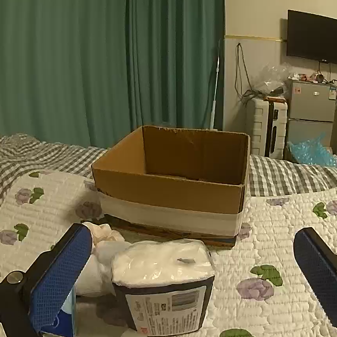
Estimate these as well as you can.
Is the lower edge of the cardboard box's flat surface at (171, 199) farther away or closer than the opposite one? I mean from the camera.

farther away

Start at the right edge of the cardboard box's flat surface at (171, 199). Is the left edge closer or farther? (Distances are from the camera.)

farther

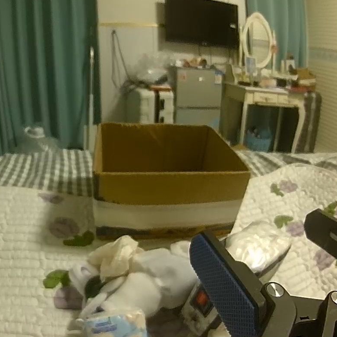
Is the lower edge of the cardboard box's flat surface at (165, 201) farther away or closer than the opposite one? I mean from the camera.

farther away

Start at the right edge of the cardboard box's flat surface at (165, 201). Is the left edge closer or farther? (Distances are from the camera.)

closer

